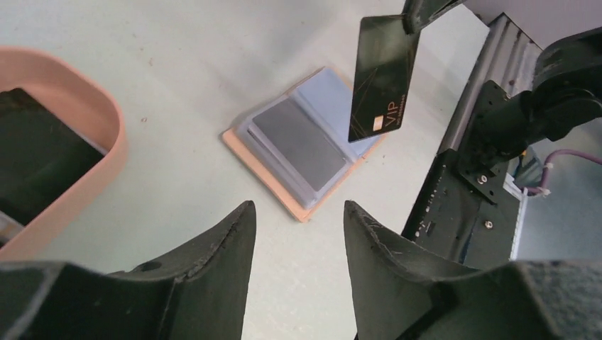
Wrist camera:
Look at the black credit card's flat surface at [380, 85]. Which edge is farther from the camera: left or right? right
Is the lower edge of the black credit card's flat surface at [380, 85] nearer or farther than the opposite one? farther
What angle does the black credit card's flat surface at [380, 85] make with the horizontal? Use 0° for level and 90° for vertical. 52 deg
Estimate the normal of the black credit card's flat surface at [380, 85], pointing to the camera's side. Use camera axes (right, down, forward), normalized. (0.45, 0.51, -0.74)
